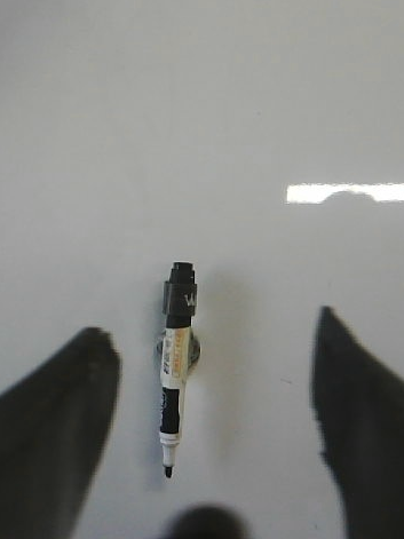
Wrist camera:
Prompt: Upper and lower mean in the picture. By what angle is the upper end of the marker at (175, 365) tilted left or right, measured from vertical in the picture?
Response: Right by 5°

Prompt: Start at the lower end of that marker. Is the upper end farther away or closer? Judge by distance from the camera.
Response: Closer

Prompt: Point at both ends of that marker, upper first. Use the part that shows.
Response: (184, 262) and (166, 477)

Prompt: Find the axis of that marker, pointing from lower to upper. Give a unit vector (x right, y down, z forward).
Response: (0.08, -0.99, -0.08)

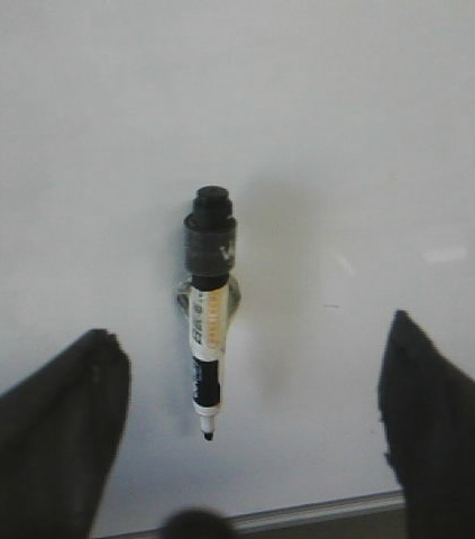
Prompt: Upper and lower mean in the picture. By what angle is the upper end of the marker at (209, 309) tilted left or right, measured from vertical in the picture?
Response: Right by 2°

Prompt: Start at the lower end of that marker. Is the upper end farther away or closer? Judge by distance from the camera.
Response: Closer

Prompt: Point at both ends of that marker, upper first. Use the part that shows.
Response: (213, 186) and (206, 439)

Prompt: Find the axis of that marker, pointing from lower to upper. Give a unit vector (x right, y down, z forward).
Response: (0.04, -0.86, -0.51)

